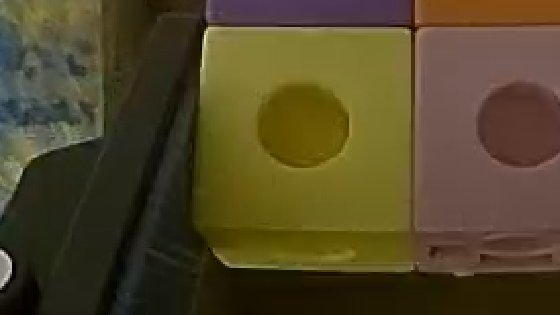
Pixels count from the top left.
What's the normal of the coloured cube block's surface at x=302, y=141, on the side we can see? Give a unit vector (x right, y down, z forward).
[-0.12, -0.28, -0.95]
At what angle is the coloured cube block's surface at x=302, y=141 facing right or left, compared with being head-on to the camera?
Left by 6°
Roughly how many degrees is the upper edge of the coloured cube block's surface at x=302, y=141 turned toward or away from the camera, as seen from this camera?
Away by 17°
